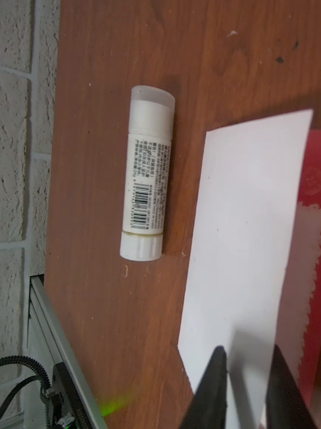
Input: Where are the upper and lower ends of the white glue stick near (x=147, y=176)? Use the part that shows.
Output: (x=153, y=87) and (x=141, y=260)
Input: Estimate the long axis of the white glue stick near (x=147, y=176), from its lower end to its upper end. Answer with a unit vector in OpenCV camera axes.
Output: x=0.08, y=-0.98, z=-0.16
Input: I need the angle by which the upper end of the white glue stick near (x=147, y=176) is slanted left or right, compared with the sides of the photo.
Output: right by 4°
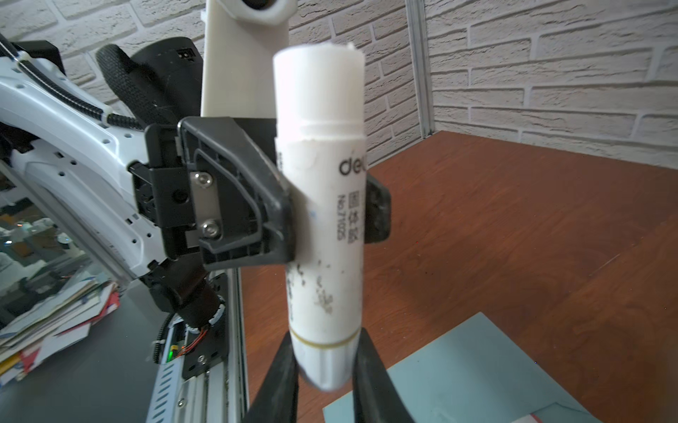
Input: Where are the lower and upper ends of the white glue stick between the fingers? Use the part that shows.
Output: (x=333, y=390) and (x=315, y=43)
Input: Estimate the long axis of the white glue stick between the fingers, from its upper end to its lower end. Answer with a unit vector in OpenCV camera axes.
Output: x=0.04, y=0.96, z=0.28
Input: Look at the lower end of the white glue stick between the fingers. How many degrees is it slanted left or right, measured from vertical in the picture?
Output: right by 3°
